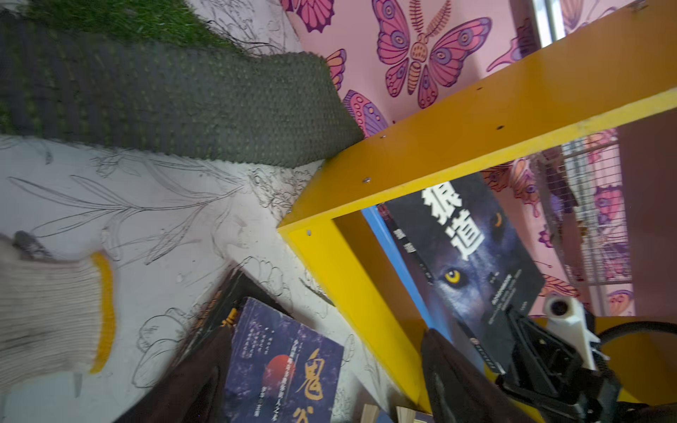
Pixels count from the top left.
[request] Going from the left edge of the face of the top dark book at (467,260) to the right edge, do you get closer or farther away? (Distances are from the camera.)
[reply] farther away
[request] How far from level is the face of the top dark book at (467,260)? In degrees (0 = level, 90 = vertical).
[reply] 30°
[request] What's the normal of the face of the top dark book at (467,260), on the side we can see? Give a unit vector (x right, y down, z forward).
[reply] [0.43, -0.19, -0.88]
